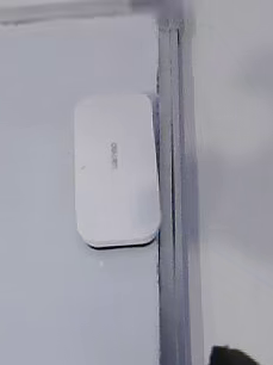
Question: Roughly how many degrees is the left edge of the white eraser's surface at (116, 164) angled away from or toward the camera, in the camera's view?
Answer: Away by 3 degrees.

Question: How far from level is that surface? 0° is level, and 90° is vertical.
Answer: 1 degree.

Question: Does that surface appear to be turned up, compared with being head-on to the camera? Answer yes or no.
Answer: Yes.

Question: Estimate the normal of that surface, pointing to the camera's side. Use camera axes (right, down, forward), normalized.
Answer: x=-0.02, y=-0.53, z=-0.85

